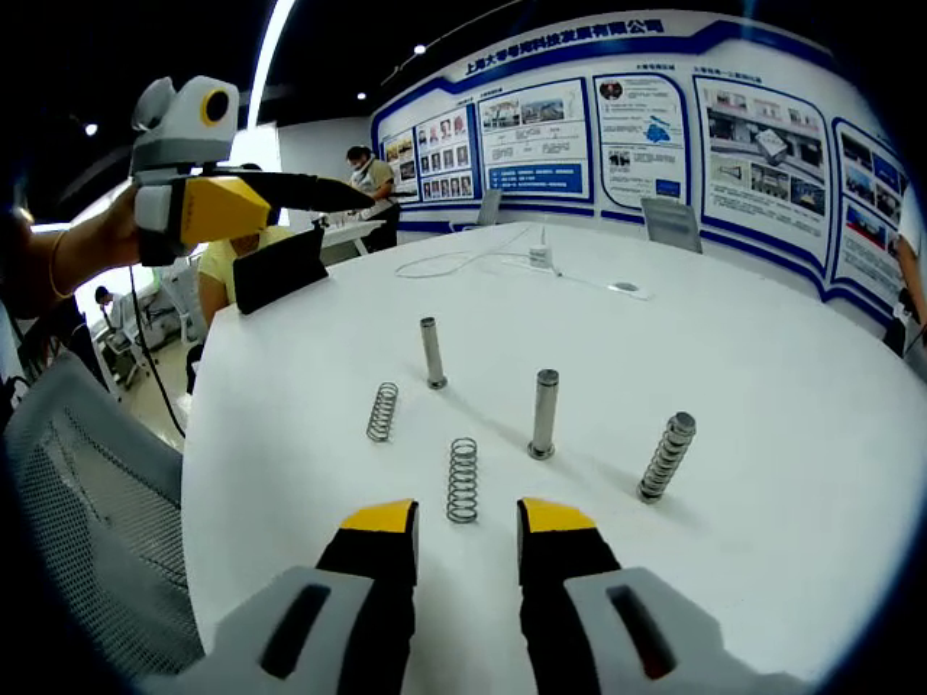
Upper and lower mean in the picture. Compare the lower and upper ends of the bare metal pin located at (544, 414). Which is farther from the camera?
the lower end
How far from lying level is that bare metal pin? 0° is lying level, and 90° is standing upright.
90 degrees
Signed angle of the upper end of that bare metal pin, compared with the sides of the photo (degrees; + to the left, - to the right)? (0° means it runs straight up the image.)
-6
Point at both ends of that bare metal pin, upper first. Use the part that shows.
(549, 369) and (539, 459)
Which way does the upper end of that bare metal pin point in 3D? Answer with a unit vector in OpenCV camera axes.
(-0.08, -0.87, -0.49)
